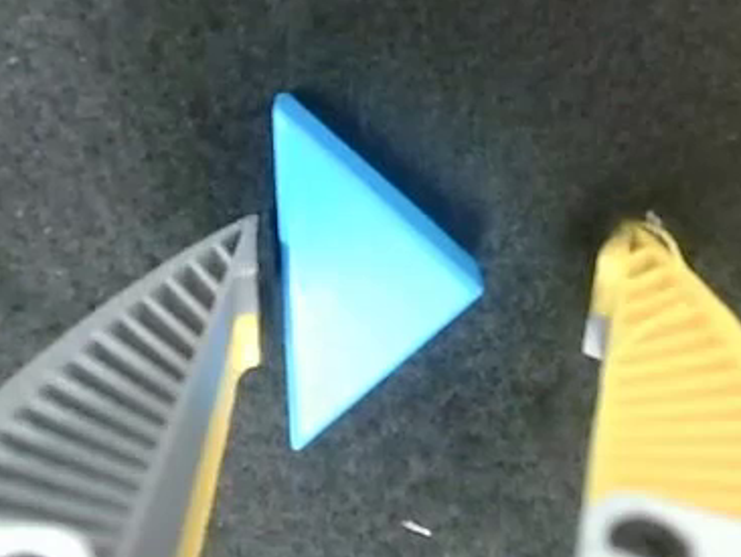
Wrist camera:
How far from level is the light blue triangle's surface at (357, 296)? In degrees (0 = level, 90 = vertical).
8 deg
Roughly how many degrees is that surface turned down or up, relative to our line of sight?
down by 26 deg
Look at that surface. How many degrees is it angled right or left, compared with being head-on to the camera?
left by 5 deg
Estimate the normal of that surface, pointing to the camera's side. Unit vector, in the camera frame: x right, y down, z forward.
(-0.07, 0.42, -0.90)
